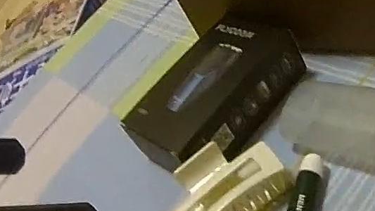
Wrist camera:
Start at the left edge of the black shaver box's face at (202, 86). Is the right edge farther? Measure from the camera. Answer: No
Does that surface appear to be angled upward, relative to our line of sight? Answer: Yes
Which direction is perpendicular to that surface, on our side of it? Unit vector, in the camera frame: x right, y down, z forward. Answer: x=-0.46, y=-0.67, z=-0.59
